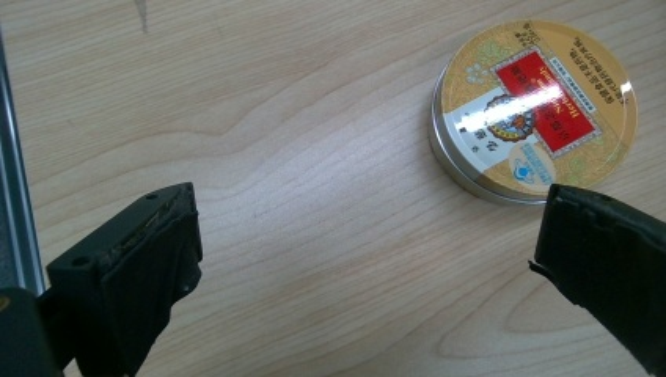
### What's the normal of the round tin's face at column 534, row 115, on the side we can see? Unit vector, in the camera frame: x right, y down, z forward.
x=-0.06, y=-0.21, z=-0.98

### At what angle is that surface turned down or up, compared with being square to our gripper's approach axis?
up by 30°

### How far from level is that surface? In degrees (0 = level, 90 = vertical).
0°

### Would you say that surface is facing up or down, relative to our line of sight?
up

